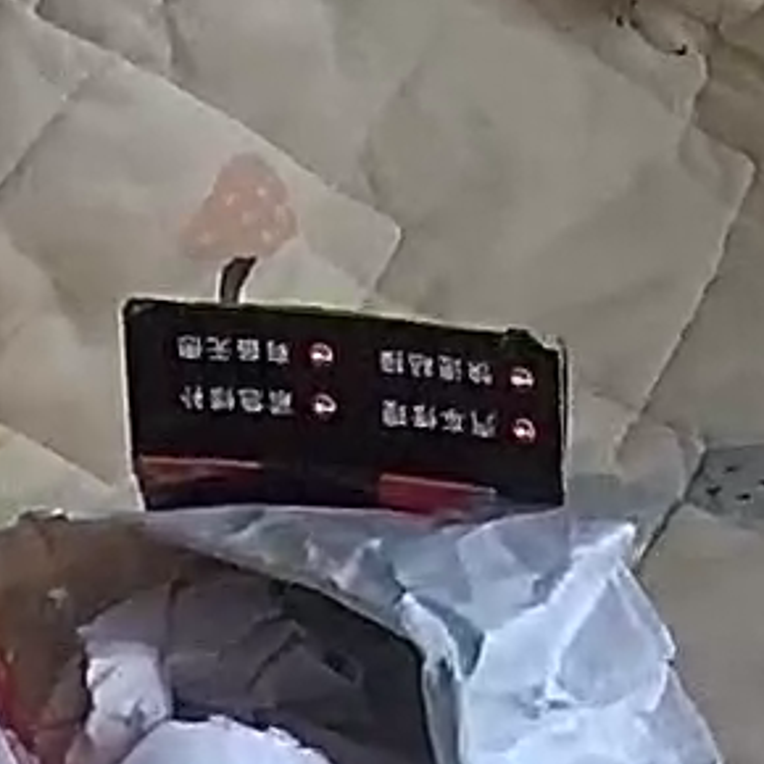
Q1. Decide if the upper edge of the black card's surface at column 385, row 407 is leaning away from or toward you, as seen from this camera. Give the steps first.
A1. Normal (right, down, forward): (0.06, -0.36, -0.93)
Result: Away.

